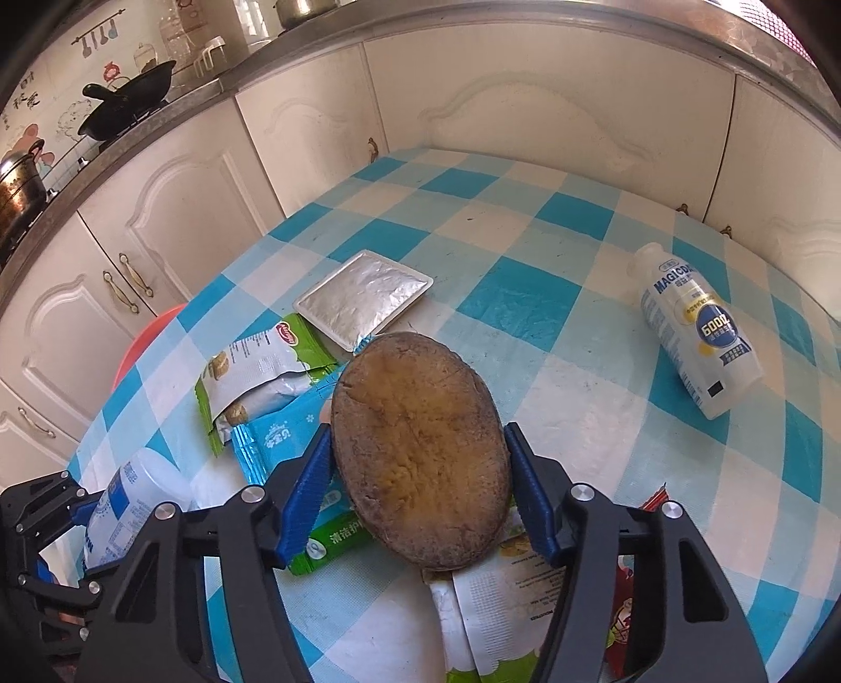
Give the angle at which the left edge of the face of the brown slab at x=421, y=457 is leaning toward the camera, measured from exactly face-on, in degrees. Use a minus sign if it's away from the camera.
-4
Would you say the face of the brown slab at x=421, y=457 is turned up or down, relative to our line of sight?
up
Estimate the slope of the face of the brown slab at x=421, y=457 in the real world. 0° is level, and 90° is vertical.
10°
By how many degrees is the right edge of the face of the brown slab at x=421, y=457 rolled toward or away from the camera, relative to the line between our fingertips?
3° toward
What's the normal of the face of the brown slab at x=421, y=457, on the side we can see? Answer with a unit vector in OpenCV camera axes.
x=-0.06, y=-0.49, z=-0.87
